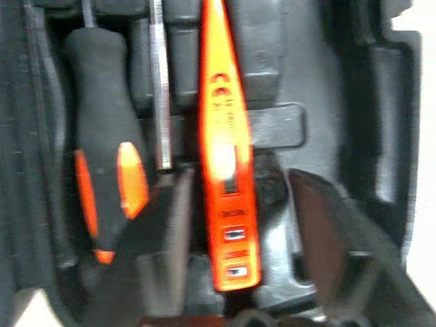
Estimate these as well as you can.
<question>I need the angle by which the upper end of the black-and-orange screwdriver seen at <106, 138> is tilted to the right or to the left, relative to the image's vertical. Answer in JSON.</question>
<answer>{"direction": "left", "degrees": 6}</answer>
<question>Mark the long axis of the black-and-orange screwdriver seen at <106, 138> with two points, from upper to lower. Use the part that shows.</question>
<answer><93, 0> and <118, 261></answer>
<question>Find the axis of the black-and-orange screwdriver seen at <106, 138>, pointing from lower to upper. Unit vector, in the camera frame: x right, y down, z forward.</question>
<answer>[-0.08, -1.00, -0.05]</answer>
